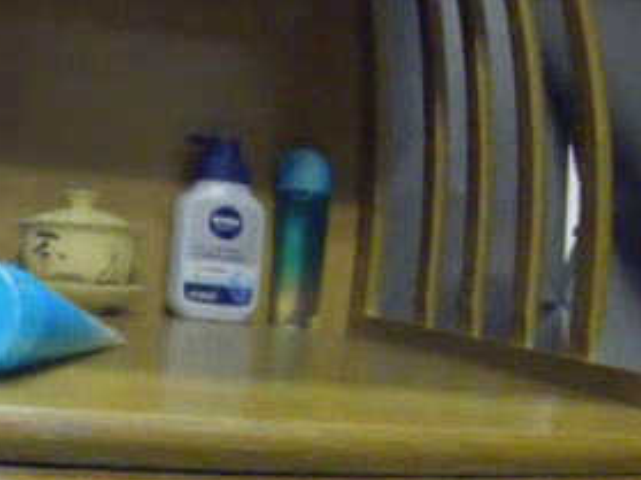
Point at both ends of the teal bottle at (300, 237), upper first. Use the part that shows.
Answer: (305, 147) and (292, 326)
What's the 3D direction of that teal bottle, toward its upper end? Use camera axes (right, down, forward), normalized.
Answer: (0.09, -1.00, -0.03)
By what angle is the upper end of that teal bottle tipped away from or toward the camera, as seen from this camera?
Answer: toward the camera by 2 degrees
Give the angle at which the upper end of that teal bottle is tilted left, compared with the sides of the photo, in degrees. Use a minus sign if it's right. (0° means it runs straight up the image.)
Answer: -4
